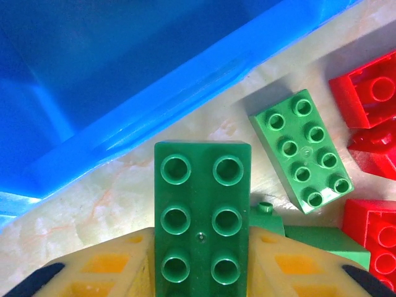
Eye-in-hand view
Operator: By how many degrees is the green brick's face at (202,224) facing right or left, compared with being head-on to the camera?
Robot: 2 degrees left.
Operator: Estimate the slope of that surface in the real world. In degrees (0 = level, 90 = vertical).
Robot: 6 degrees.
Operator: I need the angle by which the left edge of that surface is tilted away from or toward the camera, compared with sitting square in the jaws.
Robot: 2 degrees away.
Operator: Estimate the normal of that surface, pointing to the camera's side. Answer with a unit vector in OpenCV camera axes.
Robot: x=-0.05, y=0.05, z=-1.00
